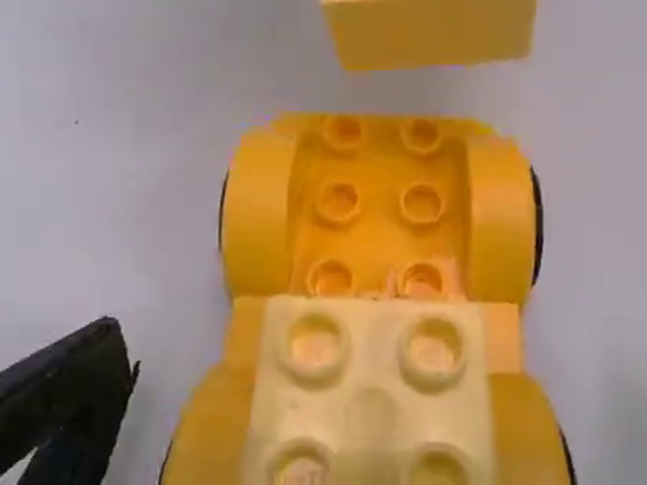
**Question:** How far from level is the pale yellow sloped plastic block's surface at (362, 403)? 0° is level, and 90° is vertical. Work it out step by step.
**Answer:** Normal (right, down, forward): [-0.06, -0.42, -0.90]
Up: [-0.08, -0.41, -0.91]
Result: 1°

